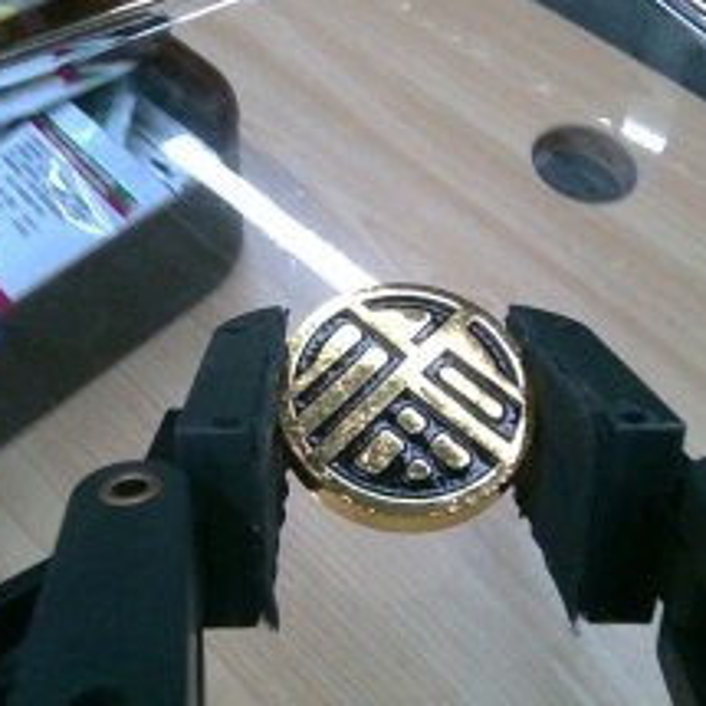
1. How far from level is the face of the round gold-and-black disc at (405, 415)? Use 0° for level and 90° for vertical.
8 deg
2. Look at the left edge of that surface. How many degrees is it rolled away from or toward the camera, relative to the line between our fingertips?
Away by 4 deg
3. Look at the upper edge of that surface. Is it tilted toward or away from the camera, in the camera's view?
Away
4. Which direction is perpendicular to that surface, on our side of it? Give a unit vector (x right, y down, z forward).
x=-0.04, y=-0.49, z=-0.87
